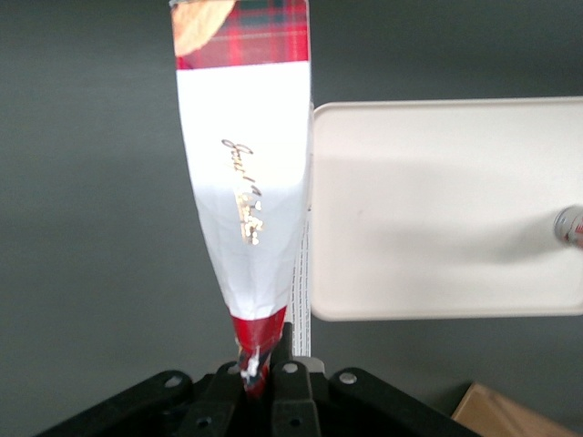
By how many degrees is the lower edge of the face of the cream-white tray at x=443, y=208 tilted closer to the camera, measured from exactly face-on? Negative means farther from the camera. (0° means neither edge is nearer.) -9
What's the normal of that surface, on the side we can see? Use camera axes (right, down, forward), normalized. x=-0.02, y=0.17, z=-0.98
